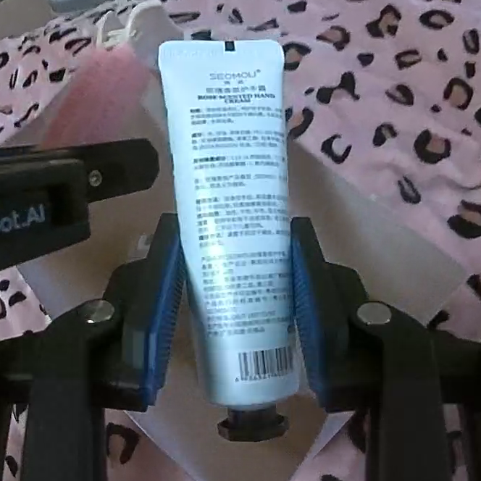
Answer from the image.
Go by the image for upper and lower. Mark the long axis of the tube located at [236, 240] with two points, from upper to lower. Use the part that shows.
[221, 36] and [253, 441]
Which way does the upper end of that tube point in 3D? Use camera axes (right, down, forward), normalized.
[-0.08, -0.99, 0.11]
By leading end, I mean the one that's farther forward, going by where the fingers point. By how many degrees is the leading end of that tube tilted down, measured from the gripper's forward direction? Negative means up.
-52
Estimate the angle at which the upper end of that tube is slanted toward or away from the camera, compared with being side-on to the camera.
8° away
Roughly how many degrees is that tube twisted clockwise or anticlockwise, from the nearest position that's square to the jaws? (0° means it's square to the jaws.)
6° anticlockwise
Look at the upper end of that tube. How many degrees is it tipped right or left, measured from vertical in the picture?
5° left
